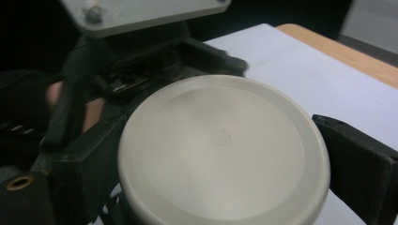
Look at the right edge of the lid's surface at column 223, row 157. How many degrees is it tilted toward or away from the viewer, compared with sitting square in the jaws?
1° toward
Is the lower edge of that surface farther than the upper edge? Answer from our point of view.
no
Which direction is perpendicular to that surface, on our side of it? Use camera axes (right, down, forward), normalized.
[0.00, -0.62, -0.78]
